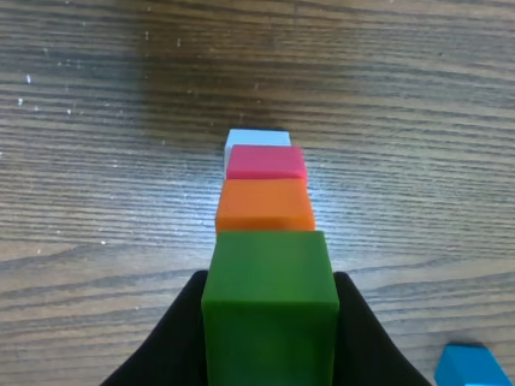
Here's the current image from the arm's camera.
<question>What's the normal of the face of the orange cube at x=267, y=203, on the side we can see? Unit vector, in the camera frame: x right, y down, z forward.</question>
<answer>(0.00, -0.83, -0.56)</answer>
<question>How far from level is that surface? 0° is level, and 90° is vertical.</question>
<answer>79 deg</answer>
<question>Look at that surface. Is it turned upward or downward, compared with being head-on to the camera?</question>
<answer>up</answer>
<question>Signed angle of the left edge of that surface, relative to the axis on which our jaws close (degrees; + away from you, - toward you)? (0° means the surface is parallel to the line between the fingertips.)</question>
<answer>0</answer>
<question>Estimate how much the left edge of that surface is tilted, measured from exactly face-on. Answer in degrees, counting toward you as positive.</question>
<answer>2</answer>
